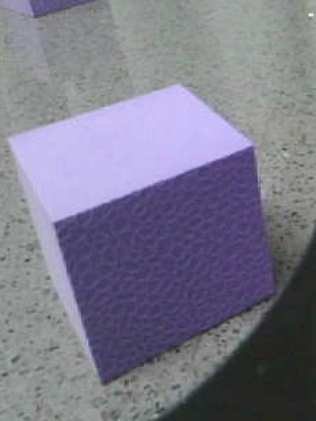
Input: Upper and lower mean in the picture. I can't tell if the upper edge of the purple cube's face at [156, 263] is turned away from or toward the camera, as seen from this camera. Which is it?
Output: toward
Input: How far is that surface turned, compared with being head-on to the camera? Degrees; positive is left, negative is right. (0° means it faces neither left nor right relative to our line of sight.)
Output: -24
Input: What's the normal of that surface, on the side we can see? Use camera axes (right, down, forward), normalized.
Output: x=0.34, y=0.46, z=-0.82
